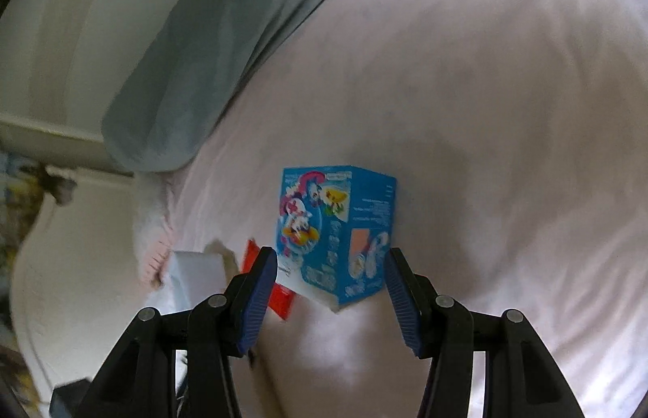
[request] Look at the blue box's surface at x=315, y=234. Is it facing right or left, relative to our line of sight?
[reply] Left
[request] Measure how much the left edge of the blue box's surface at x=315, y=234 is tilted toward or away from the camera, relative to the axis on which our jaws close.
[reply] Away by 43°
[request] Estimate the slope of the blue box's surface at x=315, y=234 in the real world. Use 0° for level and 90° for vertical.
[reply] 2°
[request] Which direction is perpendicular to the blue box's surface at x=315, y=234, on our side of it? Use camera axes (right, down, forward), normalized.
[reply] x=-0.69, y=-0.04, z=-0.72
